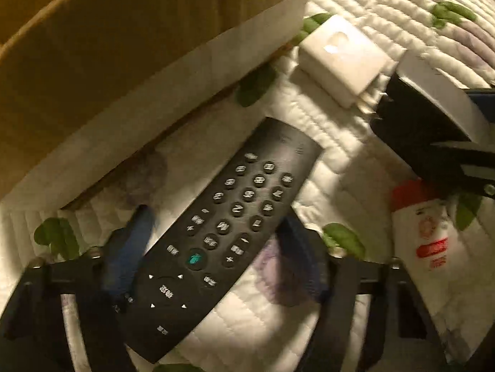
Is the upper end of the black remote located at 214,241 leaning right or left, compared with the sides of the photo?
Right.
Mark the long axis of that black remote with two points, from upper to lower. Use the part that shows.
291,124 and 127,346
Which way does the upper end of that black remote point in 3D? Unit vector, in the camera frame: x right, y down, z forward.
x=0.52, y=-0.78, z=0.35
